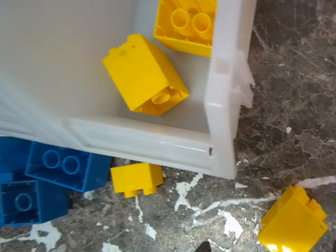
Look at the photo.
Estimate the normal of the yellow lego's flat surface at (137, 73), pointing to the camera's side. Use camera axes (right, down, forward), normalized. (-0.49, -0.04, -0.87)
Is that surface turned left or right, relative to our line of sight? left
